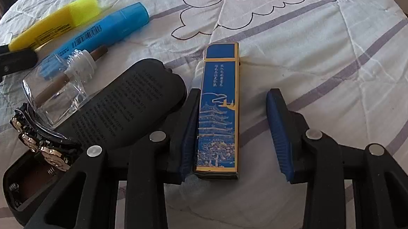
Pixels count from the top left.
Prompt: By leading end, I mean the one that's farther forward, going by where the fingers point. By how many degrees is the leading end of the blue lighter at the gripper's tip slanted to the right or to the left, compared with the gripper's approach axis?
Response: 0°.

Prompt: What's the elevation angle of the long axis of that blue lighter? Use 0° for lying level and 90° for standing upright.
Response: 0°.

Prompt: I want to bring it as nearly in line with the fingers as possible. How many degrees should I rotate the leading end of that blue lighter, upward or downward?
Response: Turn it down by 29°.

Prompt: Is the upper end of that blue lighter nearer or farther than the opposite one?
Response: Farther.

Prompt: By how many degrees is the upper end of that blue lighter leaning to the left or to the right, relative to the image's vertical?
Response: Right by 3°.

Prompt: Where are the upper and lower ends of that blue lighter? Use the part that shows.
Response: (222, 42) and (215, 178)

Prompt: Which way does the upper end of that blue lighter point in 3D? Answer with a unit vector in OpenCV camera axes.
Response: (0.08, -0.89, 0.44)

